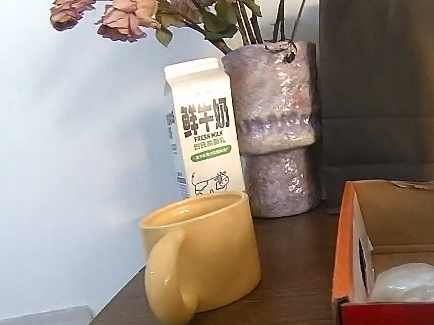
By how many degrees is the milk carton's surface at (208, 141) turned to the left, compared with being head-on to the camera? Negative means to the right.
-15
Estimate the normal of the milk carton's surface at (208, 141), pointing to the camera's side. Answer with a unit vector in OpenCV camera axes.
[0.28, 0.02, -0.96]
